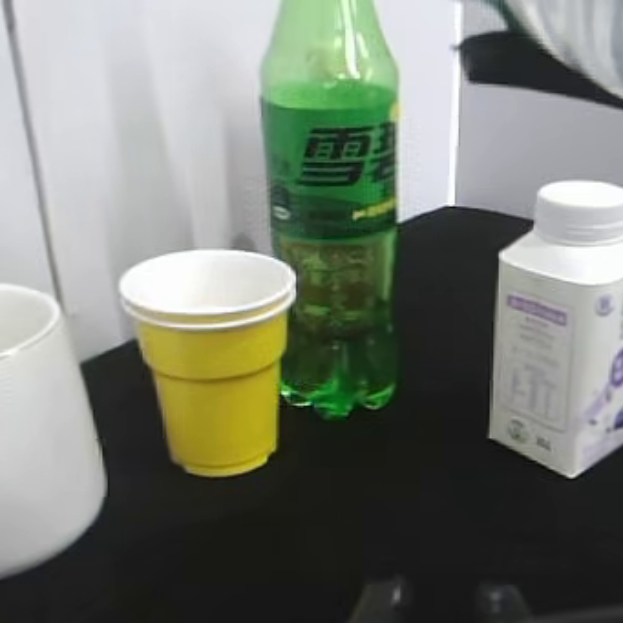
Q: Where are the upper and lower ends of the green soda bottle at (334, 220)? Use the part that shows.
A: (319, 0) and (348, 418)
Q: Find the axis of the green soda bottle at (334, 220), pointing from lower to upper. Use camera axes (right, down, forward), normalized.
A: (-0.07, -0.91, -0.40)
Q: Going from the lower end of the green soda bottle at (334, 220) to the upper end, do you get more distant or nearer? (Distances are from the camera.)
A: Nearer.
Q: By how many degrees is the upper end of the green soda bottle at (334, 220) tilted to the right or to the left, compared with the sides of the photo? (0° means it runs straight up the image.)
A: To the left by 4°.
